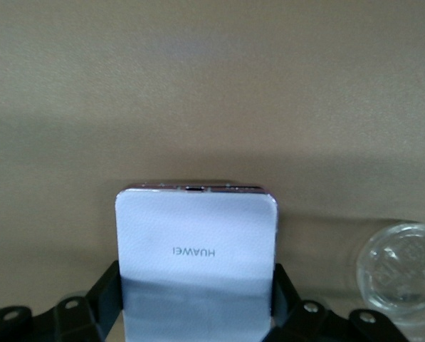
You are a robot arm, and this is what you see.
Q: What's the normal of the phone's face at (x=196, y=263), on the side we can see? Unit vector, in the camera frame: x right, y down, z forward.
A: x=-0.07, y=0.19, z=-0.98
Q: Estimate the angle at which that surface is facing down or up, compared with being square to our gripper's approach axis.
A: Down by 4 deg.
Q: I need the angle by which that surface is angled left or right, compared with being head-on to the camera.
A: Left by 8 deg.
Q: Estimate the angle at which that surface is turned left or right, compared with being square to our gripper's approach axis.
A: Left by 3 deg.
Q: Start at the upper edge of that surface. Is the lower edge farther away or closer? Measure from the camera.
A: Farther away.
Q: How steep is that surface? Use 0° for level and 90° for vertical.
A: 4 deg.
